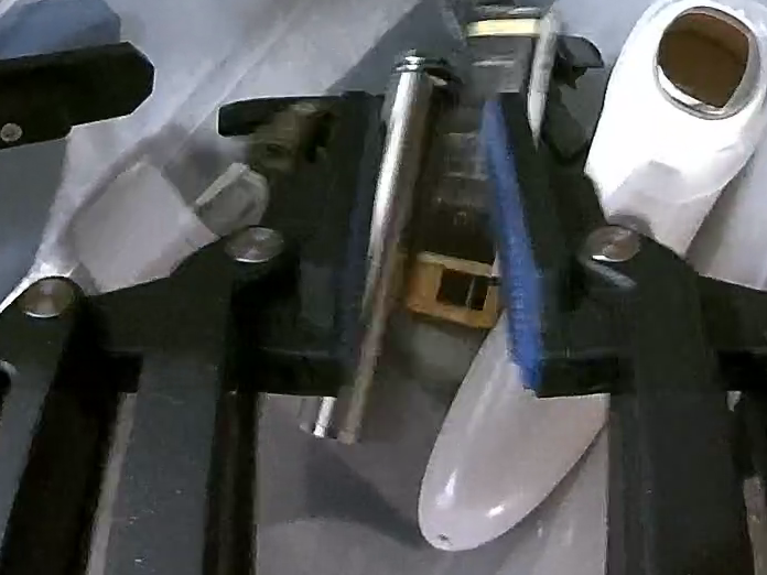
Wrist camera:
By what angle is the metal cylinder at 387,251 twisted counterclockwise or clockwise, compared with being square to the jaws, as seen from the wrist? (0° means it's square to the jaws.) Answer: CW by 13 degrees
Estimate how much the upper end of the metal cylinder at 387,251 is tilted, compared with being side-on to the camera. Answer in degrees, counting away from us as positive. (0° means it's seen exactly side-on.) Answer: 5
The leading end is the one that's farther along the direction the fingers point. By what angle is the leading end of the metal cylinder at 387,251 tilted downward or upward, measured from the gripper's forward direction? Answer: up by 45 degrees
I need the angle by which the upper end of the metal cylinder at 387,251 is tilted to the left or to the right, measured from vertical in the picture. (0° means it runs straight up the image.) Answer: right by 10 degrees
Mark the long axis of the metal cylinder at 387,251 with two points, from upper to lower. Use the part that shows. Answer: 422,53 and 352,445
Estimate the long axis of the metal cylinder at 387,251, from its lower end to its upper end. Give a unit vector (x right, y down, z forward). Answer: (0.17, -0.98, 0.02)
